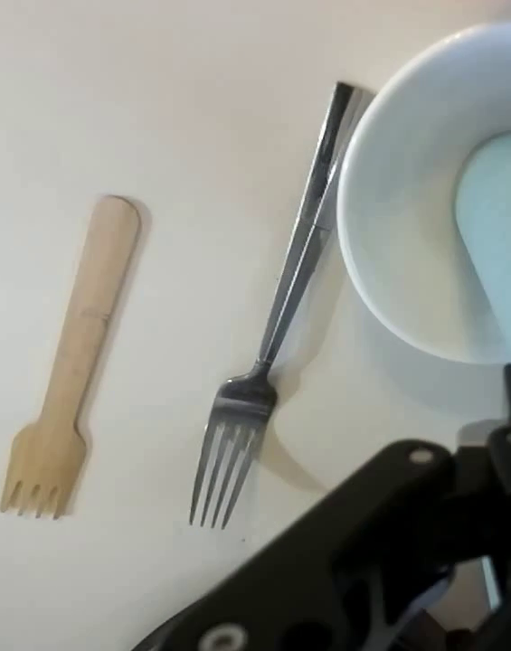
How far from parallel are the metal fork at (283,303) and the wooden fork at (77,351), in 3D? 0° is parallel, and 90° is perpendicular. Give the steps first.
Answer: Ends: upper (359,87); lower (204,526)
Axis, lower to upper (right, down, forward): x=0.28, y=-0.85, z=-0.45
Other ends: upper (119,198); lower (32,516)
Other axis, lower to upper: x=0.30, y=-0.84, z=-0.46
Result: 2°
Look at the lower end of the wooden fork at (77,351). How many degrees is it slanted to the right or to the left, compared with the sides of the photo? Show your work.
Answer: Ends: lower (32,516); upper (119,198)
Result: 15° left
